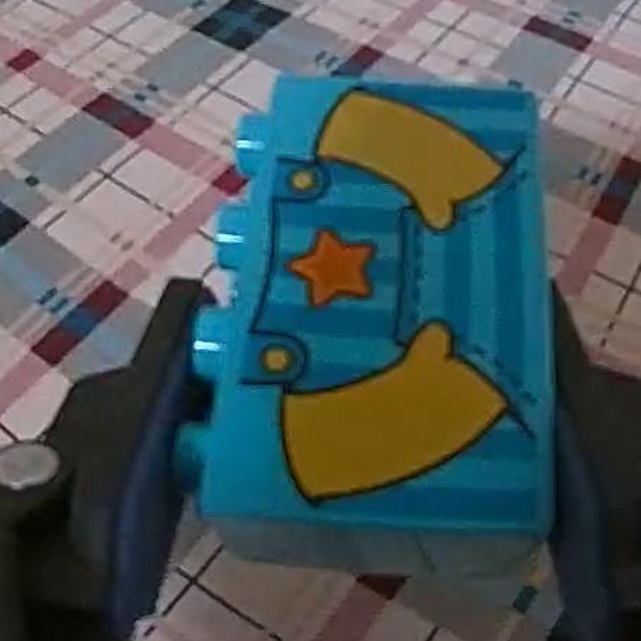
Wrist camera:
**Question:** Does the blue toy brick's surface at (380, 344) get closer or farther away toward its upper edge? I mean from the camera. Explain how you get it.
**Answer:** Normal (right, down, forward): [-0.04, -0.44, -0.90]
Result: farther away

